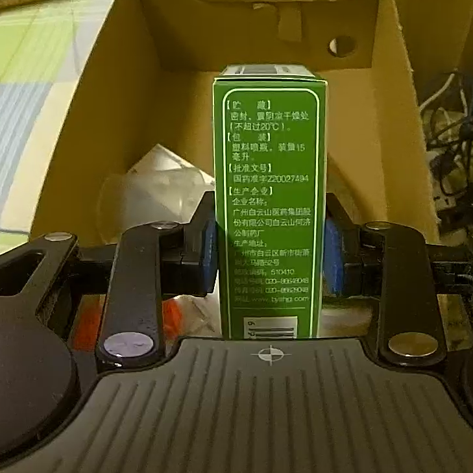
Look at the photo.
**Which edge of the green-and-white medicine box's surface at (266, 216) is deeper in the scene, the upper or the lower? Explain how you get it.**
Normal (right, down, forward): x=-0.02, y=0.38, z=-0.92
Result: lower

